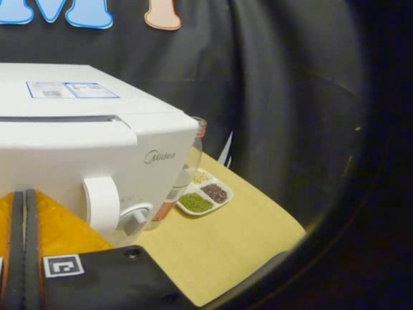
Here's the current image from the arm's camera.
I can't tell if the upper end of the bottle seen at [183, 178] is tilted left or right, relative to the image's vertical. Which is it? Right
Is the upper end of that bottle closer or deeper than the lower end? Closer
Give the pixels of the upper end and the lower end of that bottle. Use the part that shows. [207, 120] and [148, 231]
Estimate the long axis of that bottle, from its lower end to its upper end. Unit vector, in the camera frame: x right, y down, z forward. [0.34, -0.86, -0.38]
